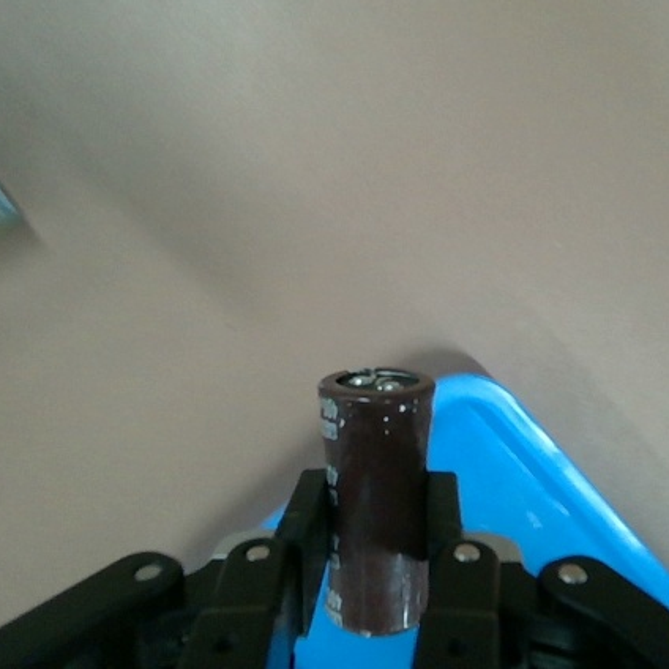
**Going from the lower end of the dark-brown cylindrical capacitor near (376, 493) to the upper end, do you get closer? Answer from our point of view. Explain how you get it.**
Ends: upper (375, 368); lower (378, 634)
Axis, lower to upper (right, down, forward): x=-0.03, y=-0.97, z=-0.23
Result: yep

